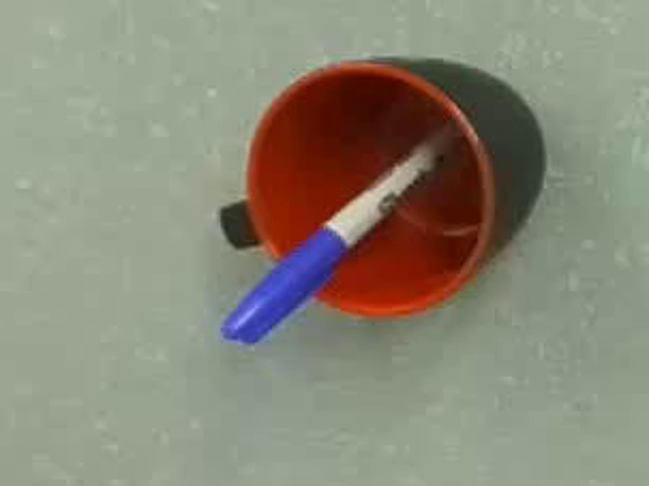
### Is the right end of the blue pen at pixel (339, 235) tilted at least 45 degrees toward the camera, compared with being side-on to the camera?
No

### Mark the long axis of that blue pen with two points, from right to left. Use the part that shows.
(446, 135) and (228, 339)

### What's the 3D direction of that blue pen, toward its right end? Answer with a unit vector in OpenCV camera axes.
(0.66, -0.65, 0.37)

